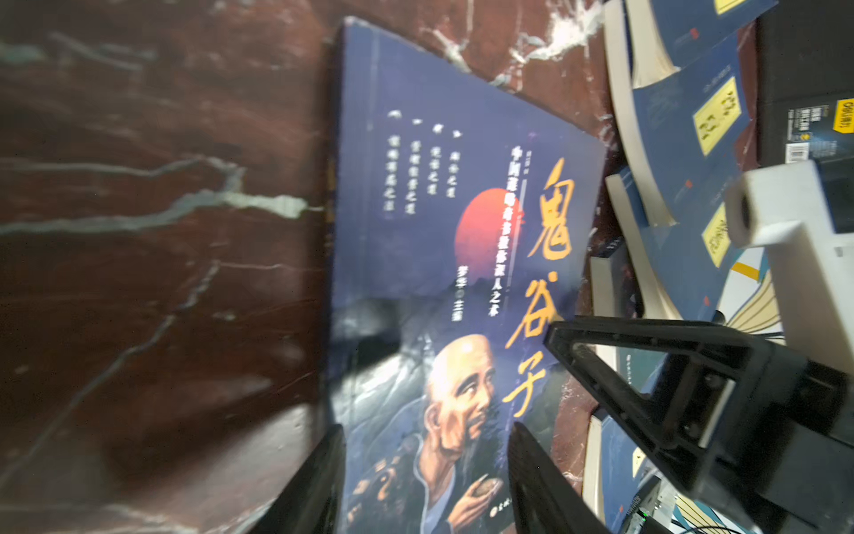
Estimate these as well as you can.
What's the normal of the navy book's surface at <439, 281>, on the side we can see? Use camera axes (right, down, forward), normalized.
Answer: [0.57, 0.20, -0.80]
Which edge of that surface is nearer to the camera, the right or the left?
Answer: left
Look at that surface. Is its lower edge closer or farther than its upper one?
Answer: farther
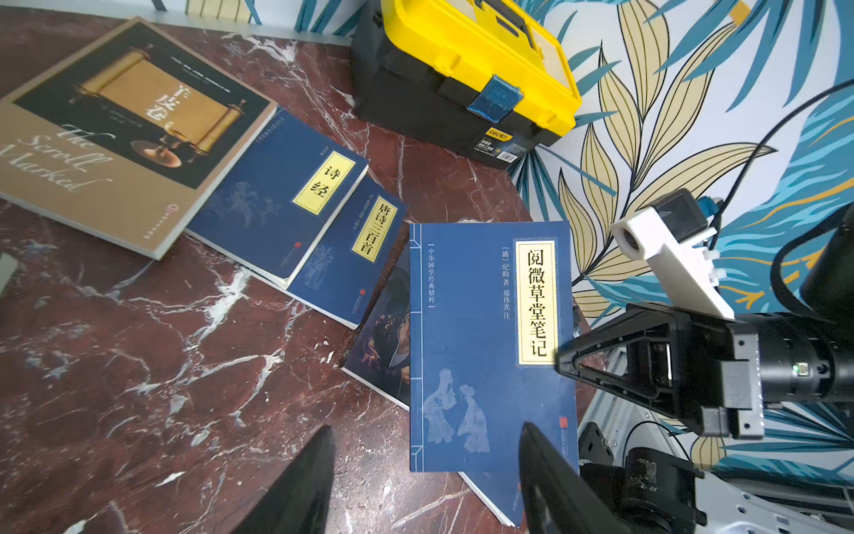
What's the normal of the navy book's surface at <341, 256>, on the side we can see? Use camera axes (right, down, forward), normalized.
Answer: [0.47, -0.41, -0.78]
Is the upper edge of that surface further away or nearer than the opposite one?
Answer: further away
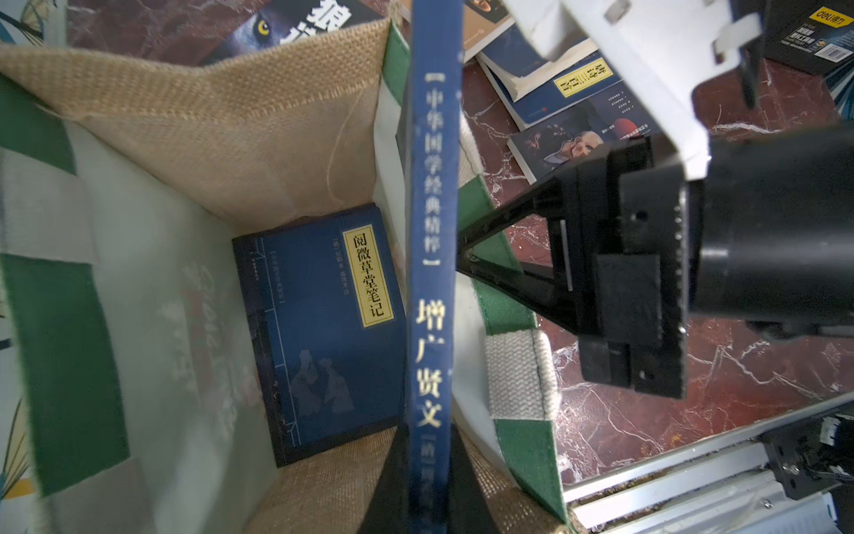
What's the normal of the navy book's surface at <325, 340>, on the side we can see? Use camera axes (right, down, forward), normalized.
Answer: [0.07, -0.16, -0.98]
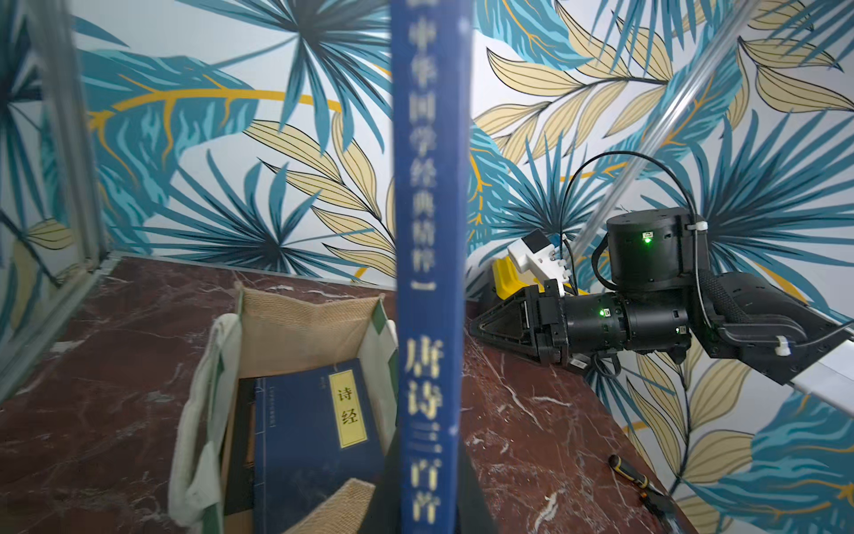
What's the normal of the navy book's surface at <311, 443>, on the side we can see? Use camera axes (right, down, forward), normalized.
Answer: [0.25, -0.77, -0.58]
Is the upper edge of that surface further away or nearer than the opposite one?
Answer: further away
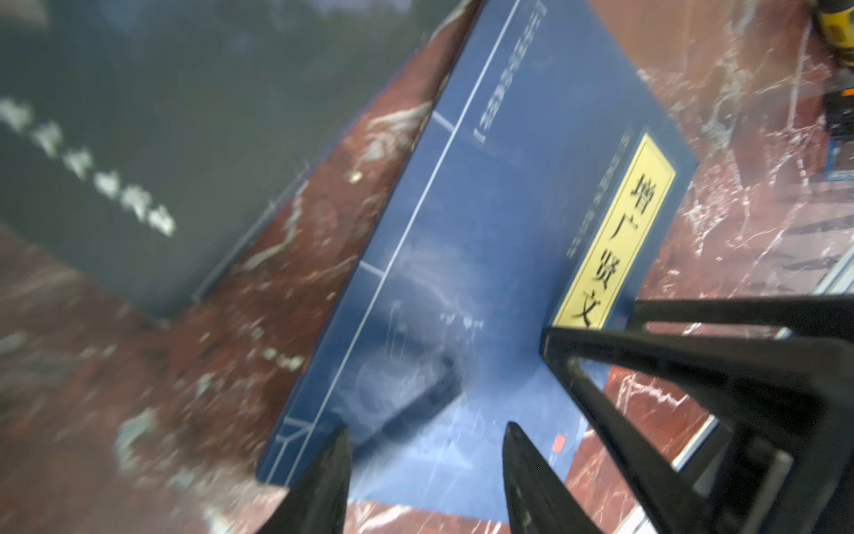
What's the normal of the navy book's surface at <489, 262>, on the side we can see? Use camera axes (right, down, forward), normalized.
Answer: [0.38, 0.15, -0.91]
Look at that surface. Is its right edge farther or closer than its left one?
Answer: farther
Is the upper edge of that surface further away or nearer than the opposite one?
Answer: nearer
